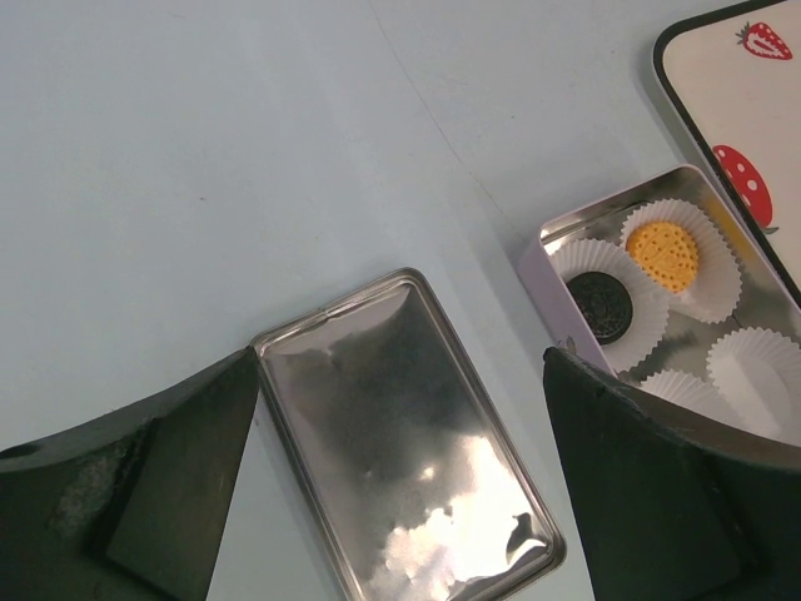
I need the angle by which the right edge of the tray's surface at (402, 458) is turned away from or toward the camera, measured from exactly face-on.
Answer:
away from the camera by 2°
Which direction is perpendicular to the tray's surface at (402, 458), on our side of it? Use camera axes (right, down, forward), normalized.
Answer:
(0.03, -0.29, -0.96)
